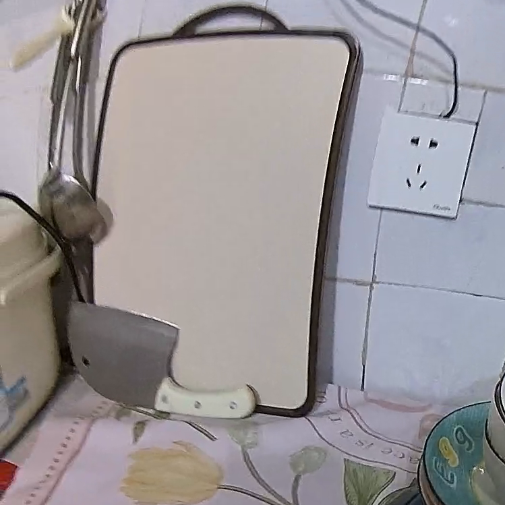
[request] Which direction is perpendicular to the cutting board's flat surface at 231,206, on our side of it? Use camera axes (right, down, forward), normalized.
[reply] [-0.35, 0.14, -0.92]
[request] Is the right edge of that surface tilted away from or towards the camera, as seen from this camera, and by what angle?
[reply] Towards the camera by 23°
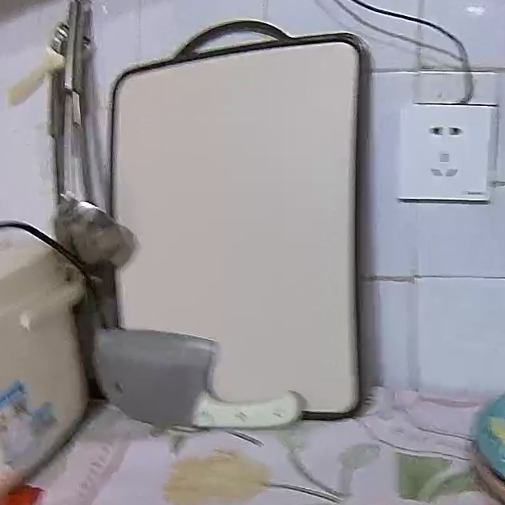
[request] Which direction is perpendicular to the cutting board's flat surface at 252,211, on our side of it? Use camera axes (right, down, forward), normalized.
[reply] [-0.39, 0.10, -0.92]
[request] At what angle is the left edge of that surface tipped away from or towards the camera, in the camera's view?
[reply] Away from the camera by 23°
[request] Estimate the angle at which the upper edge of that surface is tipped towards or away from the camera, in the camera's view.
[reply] Towards the camera by 2°
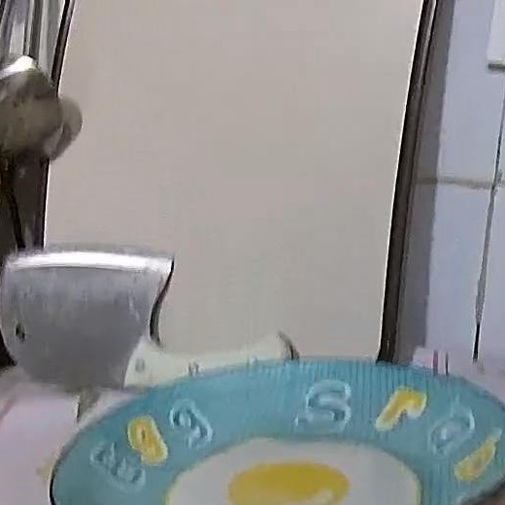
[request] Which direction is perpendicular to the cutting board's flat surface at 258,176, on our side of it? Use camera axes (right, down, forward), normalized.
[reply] [-0.42, 0.00, -0.91]
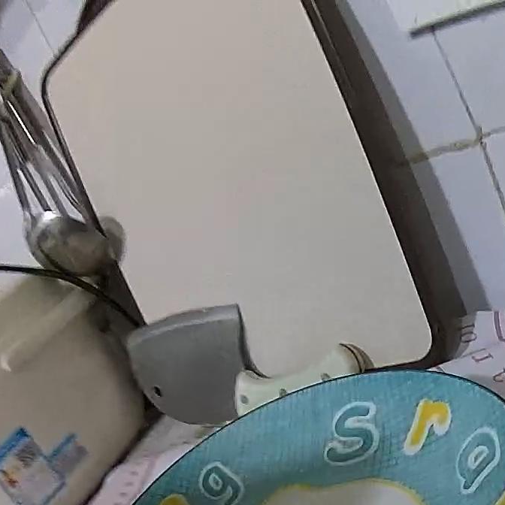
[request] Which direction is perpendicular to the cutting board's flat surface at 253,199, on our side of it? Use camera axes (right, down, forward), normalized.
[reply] [-0.63, 0.28, -0.73]
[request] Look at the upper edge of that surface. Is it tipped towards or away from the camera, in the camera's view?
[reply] Towards the camera
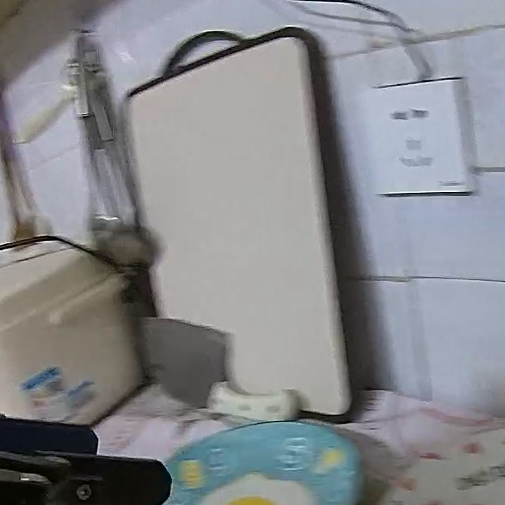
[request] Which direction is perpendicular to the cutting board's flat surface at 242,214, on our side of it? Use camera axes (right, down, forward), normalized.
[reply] [-0.69, 0.20, -0.69]
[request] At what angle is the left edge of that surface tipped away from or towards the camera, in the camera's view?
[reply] Away from the camera by 46°
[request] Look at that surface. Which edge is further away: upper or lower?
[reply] The lower edge
